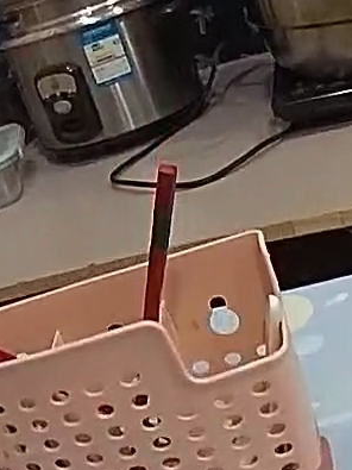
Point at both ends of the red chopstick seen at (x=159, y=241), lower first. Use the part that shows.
(x=150, y=320) and (x=169, y=162)
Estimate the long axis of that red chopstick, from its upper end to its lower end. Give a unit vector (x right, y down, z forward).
(-0.11, 0.84, 0.53)
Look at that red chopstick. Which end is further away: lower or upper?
Lower
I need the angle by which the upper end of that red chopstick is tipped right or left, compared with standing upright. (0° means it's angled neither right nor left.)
24° right
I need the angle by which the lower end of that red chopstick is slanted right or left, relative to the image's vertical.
7° left
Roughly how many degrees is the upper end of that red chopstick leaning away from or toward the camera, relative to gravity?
14° toward
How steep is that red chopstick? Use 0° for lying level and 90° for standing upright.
63°
